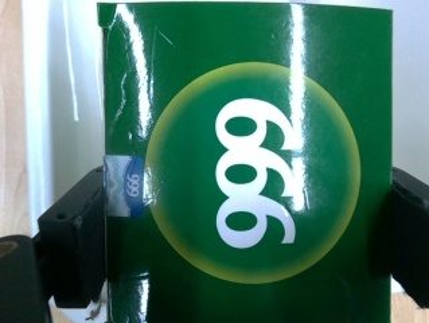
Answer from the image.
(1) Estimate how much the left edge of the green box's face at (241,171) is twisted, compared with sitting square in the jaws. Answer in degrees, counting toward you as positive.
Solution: 2
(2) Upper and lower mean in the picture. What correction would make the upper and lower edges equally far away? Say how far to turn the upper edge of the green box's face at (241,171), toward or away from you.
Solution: Turn it away from me by 4°
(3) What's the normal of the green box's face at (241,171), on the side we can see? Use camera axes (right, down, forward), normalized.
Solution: [0.03, 0.04, -1.00]
